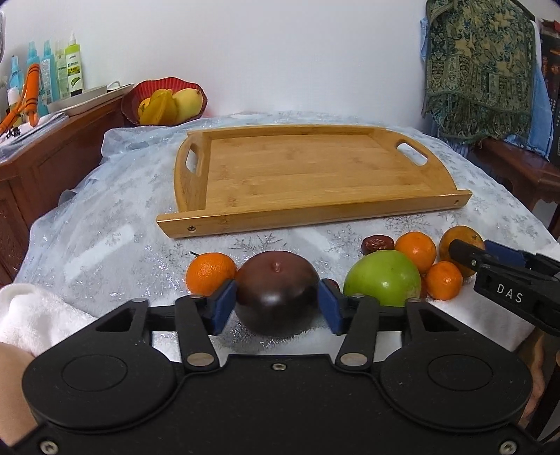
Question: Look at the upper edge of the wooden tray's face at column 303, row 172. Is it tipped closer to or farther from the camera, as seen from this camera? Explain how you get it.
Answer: Normal (right, down, forward): x=0.03, y=-0.78, z=-0.63
Result: farther from the camera

